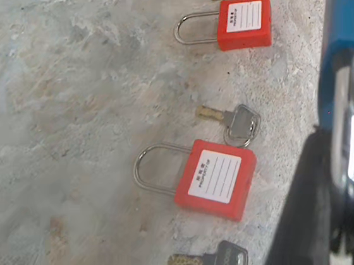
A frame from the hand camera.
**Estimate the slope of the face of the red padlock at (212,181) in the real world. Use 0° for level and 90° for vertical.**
1°.

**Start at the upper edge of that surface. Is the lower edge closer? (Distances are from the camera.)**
Yes.

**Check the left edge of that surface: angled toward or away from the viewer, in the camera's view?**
Away.

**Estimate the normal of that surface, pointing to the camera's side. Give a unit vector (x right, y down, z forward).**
[-0.31, -0.34, -0.89]

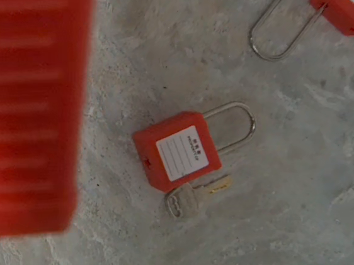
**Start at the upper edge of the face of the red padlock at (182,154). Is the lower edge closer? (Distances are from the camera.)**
No.

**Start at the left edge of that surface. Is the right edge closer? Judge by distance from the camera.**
No.

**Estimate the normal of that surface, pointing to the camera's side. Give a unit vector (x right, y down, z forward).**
[0.48, 0.09, -0.87]

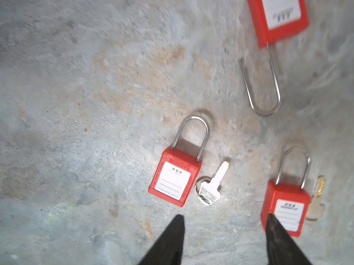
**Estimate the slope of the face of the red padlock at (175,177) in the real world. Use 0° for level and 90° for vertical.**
0°.

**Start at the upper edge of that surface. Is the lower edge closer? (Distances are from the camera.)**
No.

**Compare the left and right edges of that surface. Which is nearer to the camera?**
Right.

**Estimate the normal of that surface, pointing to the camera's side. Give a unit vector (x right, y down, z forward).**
[-0.28, 0.19, -0.94]

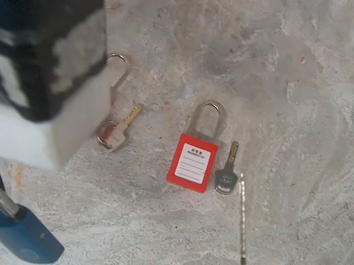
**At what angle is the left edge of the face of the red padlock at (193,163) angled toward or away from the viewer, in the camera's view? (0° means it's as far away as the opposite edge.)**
4° toward.

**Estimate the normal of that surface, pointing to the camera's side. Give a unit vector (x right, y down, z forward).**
[0.02, -0.22, -0.98]

